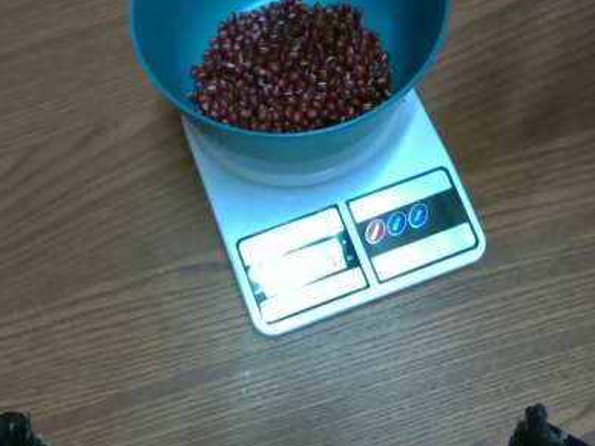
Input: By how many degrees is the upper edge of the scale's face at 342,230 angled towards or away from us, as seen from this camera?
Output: 14° away
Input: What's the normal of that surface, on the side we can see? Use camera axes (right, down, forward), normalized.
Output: (0.01, -0.26, -0.97)
